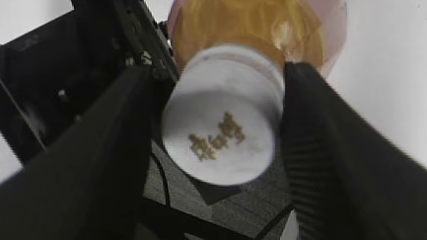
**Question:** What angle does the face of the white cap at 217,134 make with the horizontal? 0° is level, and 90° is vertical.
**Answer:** 26°.

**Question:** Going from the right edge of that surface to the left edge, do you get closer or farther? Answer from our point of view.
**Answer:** Farther.

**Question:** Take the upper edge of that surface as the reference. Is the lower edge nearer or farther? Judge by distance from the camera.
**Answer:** Farther.

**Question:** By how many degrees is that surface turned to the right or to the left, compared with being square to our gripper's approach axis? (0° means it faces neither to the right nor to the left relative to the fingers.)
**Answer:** 12° to the left.

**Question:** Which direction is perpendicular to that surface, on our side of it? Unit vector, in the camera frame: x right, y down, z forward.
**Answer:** x=-0.19, y=0.48, z=-0.86

